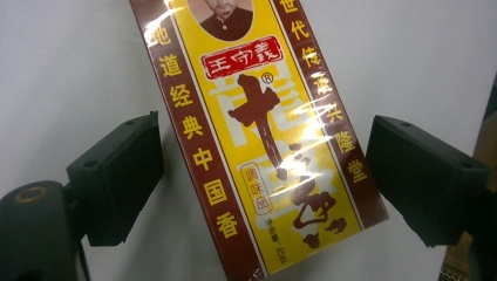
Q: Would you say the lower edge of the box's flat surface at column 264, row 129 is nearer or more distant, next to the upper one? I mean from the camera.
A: nearer
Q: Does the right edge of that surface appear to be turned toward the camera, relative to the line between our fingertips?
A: nope
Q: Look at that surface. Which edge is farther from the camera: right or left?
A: the right edge
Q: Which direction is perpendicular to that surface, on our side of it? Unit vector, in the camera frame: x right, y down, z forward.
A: [0.16, -0.15, -0.98]
